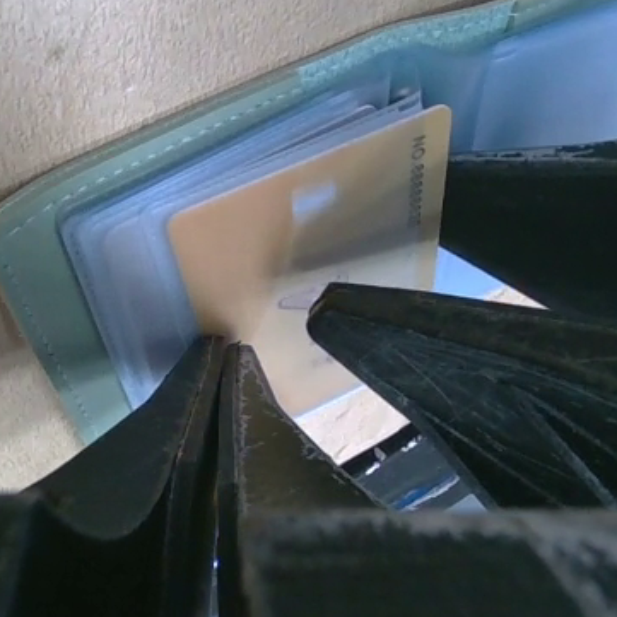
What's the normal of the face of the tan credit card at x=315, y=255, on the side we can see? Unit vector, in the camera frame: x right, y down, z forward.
x=0.46, y=0.69, z=-0.56
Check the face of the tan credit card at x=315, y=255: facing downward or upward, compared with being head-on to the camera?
Down.
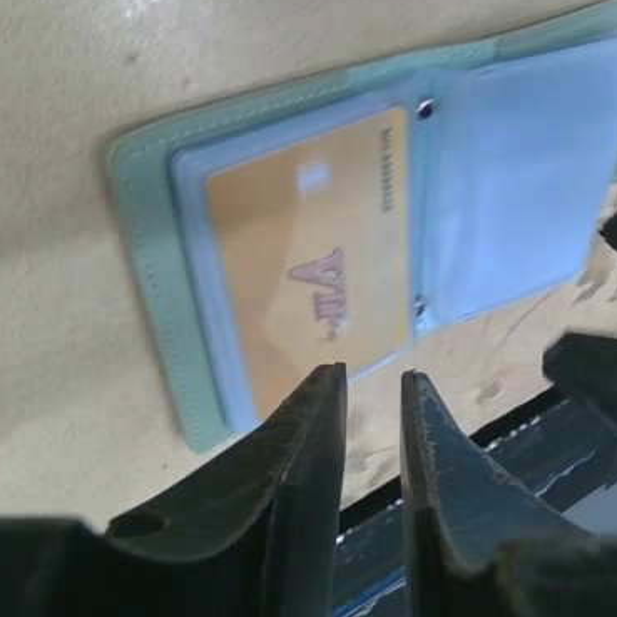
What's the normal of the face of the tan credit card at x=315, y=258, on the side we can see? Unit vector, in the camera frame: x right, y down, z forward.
x=0.50, y=0.57, z=-0.66
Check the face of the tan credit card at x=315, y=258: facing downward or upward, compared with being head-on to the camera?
Down.
